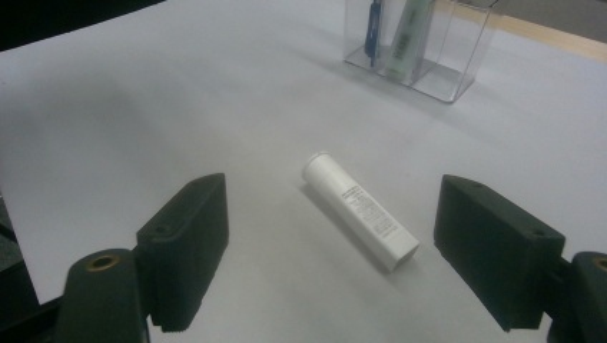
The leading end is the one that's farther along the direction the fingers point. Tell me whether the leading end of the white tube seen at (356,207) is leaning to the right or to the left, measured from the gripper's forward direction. To the left
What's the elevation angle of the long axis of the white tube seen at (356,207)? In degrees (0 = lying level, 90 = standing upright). 3 degrees
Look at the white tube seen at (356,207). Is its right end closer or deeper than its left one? Closer
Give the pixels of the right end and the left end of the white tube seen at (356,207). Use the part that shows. (408,258) and (308,160)
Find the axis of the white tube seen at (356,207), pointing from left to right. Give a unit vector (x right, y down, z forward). x=0.61, y=0.62, z=-0.50
